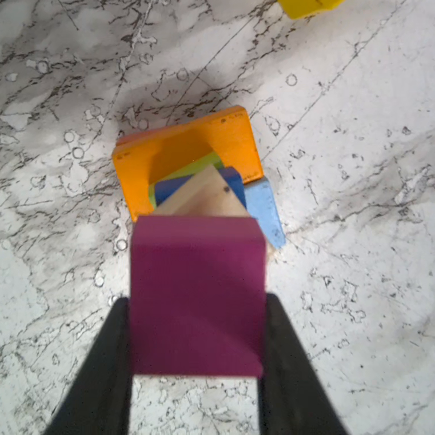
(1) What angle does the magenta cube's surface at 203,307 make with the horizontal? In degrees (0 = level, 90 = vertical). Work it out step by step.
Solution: Normal (right, down, forward): [0.09, 0.34, -0.94]
Up: [0.17, 0.37, -0.91]
Result: 5 degrees
